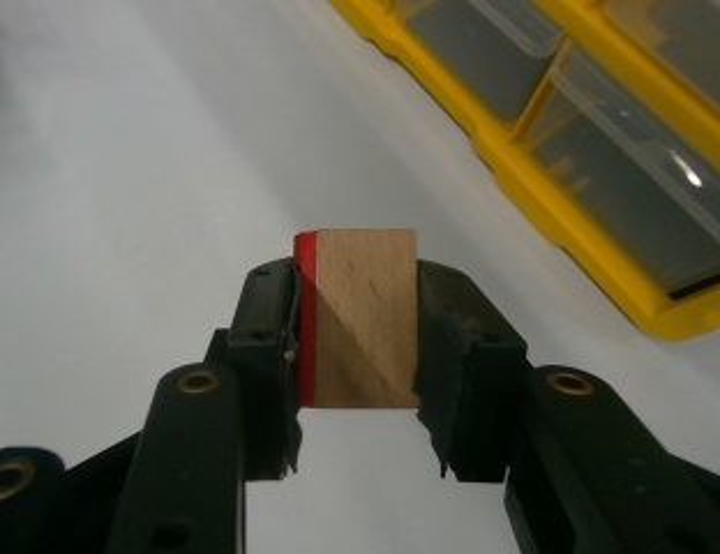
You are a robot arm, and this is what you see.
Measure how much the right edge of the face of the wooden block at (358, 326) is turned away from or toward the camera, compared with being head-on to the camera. Away by 2°
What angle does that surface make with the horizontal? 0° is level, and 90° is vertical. 11°
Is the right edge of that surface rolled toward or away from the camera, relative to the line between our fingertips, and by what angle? Toward by 5°
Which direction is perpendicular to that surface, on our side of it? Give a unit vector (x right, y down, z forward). x=0.04, y=-0.13, z=-0.99
